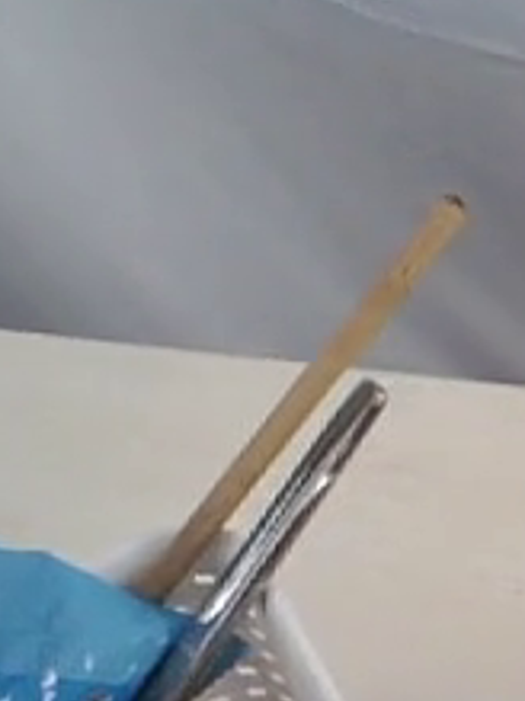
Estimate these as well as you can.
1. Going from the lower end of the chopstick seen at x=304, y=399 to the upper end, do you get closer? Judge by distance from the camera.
Yes.
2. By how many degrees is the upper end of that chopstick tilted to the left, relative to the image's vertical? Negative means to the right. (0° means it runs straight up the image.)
-38
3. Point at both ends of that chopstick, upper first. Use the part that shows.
x=460, y=200 and x=145, y=598
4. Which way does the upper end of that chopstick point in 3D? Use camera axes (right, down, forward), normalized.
(0.58, -0.76, -0.30)
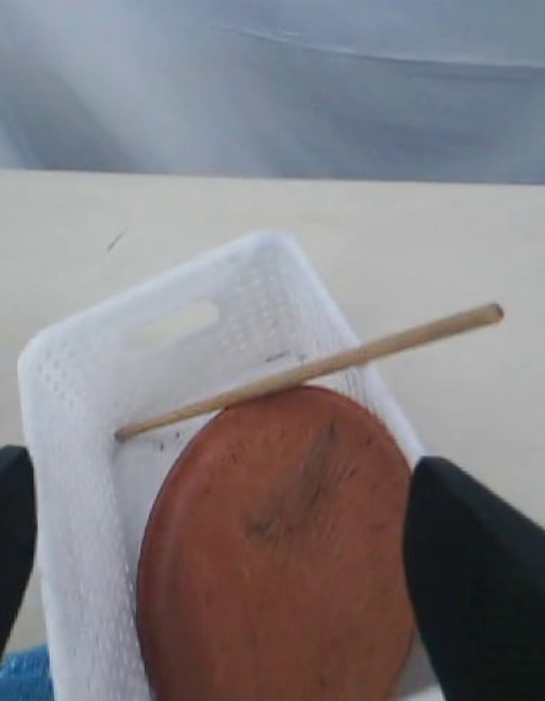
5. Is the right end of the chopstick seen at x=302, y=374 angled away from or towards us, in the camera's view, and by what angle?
43° towards.
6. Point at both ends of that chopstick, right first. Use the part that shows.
x=502, y=308 and x=115, y=436
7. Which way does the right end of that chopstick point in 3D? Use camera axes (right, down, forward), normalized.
(0.71, -0.27, -0.65)
